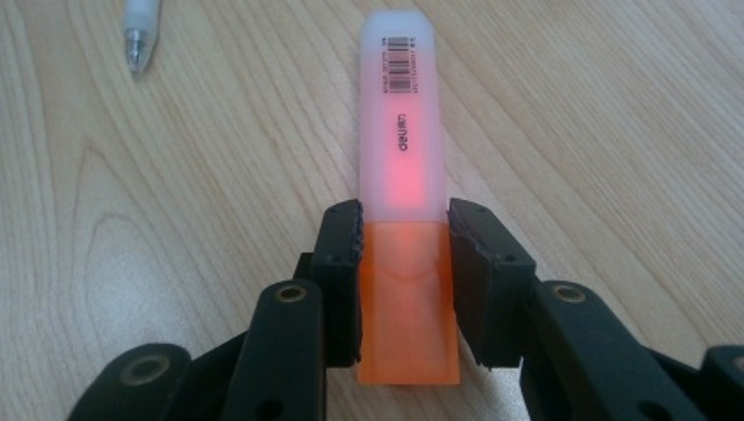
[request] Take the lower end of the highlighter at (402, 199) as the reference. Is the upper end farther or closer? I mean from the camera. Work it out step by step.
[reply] Ends: upper (400, 10); lower (404, 383)
Axis, lower to upper (right, down, forward): (0.02, -0.92, 0.39)
Result: farther
